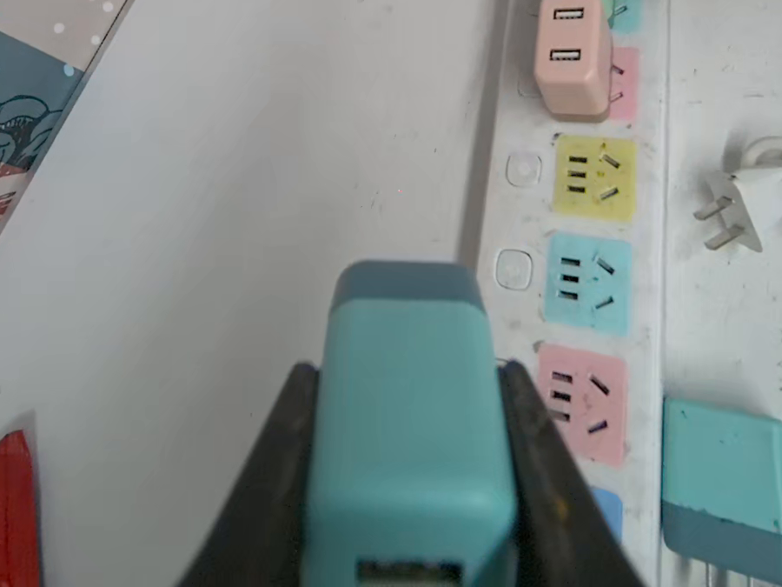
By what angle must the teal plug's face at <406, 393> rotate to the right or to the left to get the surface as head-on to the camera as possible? Turn it left by 1 deg
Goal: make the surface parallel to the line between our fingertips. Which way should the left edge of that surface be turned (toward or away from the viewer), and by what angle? Turn it away from the viewer by 1 deg
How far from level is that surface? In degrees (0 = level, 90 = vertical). 47 deg
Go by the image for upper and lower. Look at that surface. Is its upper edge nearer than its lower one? No
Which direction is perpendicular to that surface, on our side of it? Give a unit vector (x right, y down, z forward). [0.00, -0.75, -0.67]
